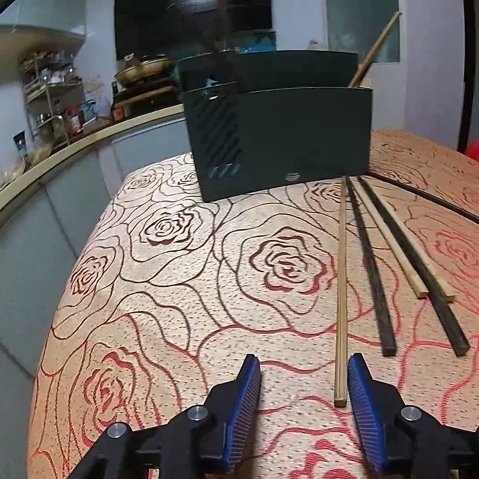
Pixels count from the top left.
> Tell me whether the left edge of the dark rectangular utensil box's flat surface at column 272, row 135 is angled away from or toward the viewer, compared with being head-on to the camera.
toward the viewer
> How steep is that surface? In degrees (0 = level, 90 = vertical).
88 deg
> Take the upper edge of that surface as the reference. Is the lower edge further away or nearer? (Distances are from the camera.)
further away
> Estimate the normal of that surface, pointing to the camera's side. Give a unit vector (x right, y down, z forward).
x=0.15, y=0.52, z=-0.84
